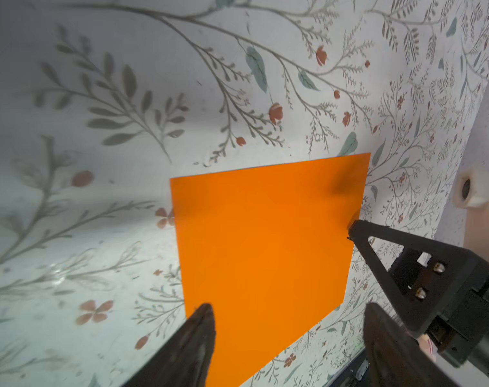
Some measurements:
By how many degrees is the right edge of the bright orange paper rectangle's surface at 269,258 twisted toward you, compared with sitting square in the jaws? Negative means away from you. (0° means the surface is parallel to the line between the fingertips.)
-39
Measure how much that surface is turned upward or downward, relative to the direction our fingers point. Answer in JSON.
{"direction": "up", "degrees": 3}
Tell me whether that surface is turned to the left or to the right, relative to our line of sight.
right
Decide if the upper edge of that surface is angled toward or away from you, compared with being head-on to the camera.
toward
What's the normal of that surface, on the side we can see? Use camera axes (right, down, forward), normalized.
(0.48, 0.31, -0.82)
